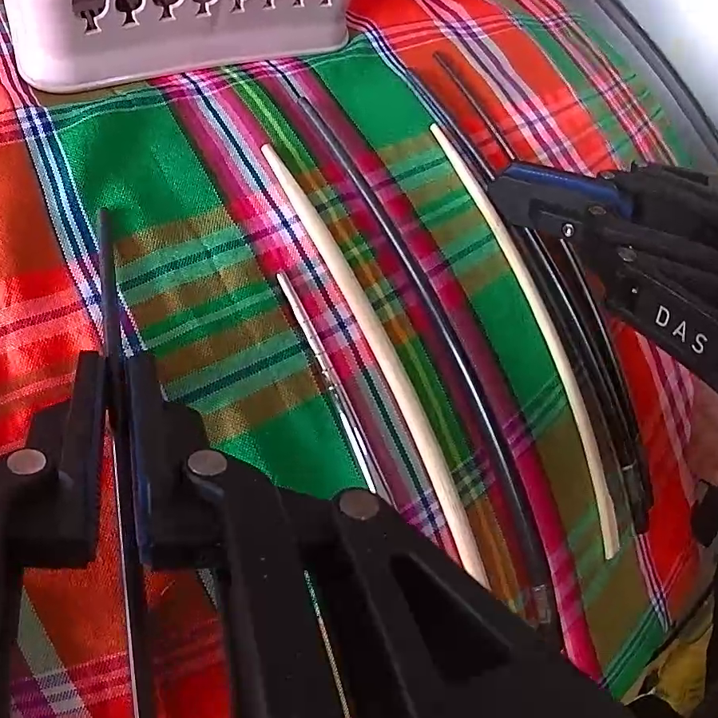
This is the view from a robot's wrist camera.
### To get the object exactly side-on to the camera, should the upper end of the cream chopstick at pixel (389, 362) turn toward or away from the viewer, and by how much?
turn it 3 degrees away from the viewer

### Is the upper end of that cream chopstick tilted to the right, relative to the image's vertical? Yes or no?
no

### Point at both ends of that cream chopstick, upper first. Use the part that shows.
(263, 145) and (480, 590)

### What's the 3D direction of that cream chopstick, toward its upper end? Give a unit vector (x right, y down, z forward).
[-0.47, -0.88, -0.01]

